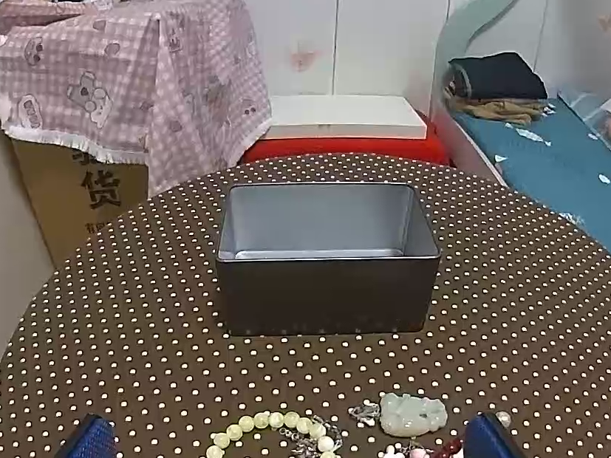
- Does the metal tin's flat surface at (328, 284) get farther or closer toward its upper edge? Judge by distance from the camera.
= Closer
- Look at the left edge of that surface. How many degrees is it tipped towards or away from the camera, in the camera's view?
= Towards by 5 degrees
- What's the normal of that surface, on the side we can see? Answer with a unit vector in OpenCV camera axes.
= [0.03, 0.59, -0.80]
